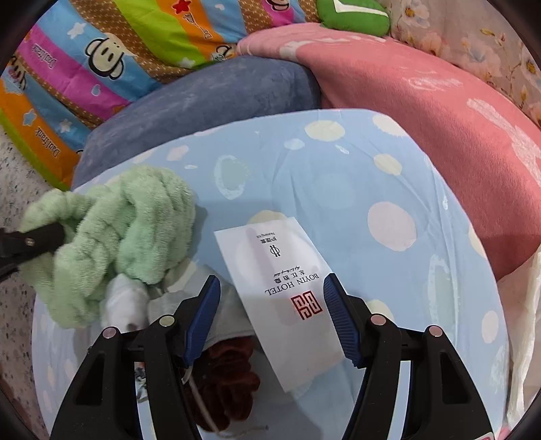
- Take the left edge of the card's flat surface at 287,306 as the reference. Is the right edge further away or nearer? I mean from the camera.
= further away
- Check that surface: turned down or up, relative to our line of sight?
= up
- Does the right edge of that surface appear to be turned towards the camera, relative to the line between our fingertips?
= no
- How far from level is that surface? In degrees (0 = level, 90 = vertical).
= 27 degrees
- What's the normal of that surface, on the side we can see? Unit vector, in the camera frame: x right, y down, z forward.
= x=0.30, y=-0.66, z=-0.69
